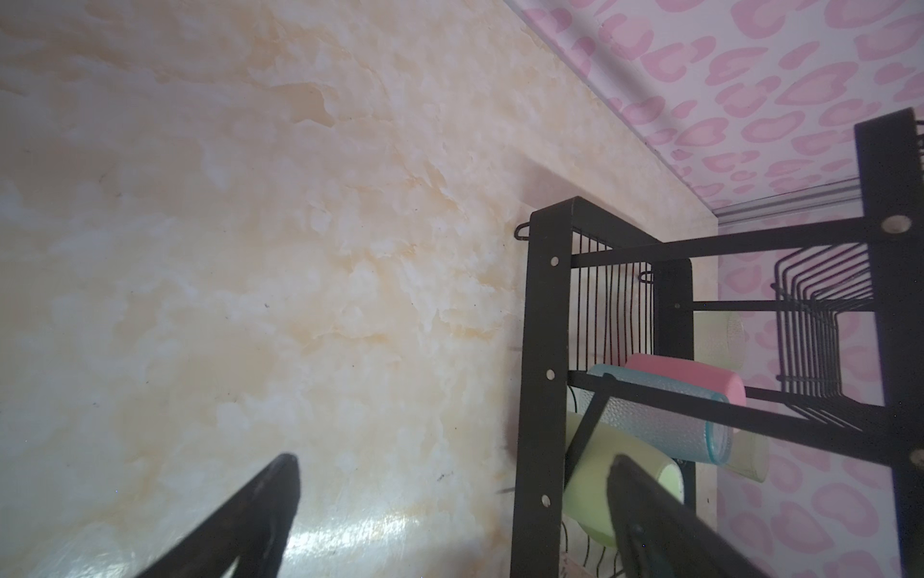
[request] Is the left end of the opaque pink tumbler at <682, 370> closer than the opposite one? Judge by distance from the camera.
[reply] no
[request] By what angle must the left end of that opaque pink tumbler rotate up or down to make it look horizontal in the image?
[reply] turn it down by 13°
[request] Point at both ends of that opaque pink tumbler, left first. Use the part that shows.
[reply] <626, 357> and <750, 387>
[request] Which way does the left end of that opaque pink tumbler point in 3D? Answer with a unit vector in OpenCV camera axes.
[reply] x=-0.54, y=-0.05, z=0.84
